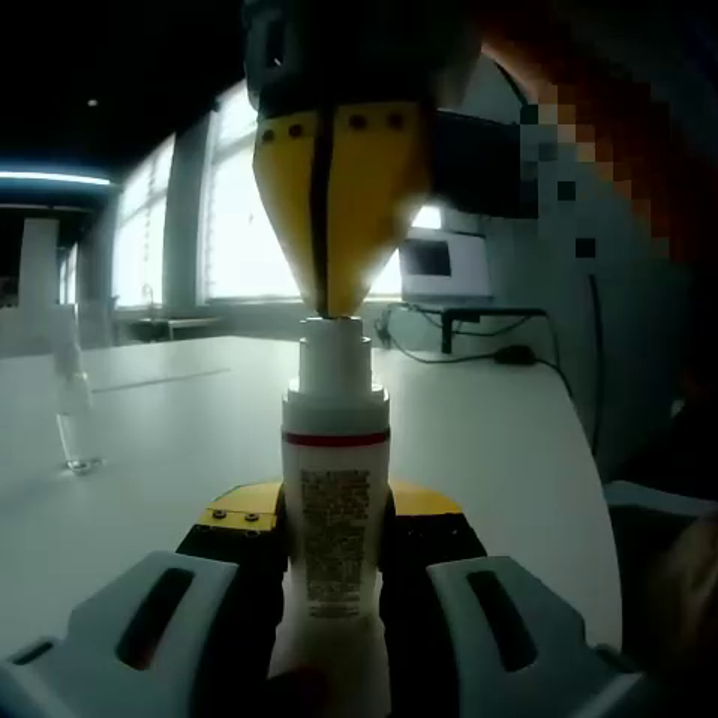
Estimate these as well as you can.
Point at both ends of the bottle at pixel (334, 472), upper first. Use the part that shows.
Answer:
(334, 318) and (331, 622)
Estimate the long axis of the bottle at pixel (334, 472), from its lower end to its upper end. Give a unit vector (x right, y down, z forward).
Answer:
[0.00, -1.00, -0.04]
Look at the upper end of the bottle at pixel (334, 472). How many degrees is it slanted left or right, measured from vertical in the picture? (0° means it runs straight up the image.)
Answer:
right by 1°
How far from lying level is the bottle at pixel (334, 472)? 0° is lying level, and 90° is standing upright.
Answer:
83°
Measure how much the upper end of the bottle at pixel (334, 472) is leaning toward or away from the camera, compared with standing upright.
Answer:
away from the camera by 7°
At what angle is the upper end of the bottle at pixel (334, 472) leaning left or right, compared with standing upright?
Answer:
right by 1°
